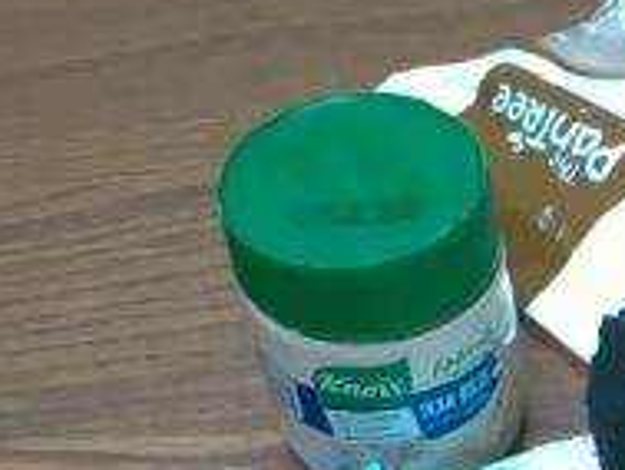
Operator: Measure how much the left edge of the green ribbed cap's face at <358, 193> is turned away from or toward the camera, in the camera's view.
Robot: Away by 12°
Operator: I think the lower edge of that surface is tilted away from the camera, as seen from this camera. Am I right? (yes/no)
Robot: No
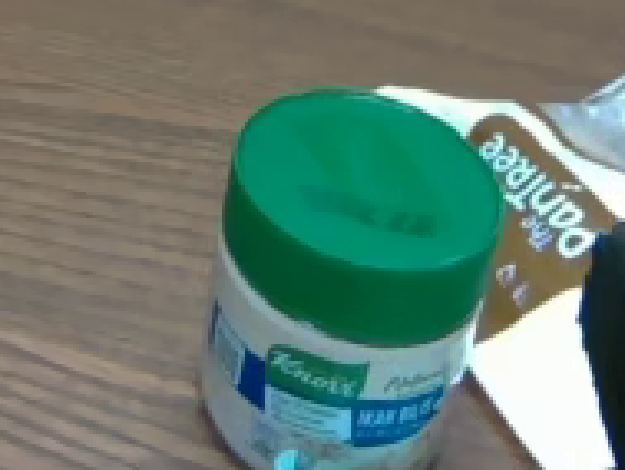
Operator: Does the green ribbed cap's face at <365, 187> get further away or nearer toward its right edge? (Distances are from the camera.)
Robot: Further away
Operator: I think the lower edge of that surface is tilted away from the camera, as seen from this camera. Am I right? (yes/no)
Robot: No
